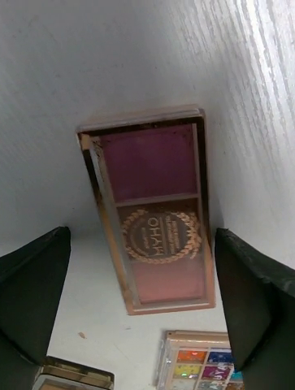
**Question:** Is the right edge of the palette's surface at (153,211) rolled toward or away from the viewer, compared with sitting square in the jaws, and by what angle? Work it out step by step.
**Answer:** Normal (right, down, forward): (0.00, 0.52, -0.85)
Line between the fingertips: (1.00, 0.00, -0.03)
Result: away by 1 deg

